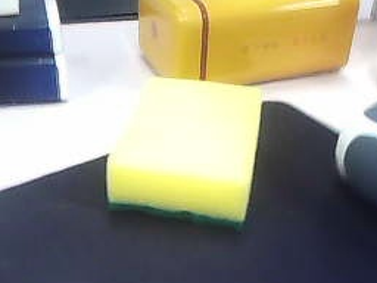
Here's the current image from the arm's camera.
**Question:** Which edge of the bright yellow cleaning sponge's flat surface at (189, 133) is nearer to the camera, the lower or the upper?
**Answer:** Lower

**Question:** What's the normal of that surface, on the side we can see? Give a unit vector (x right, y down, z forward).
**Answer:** [0.05, -0.84, -0.54]

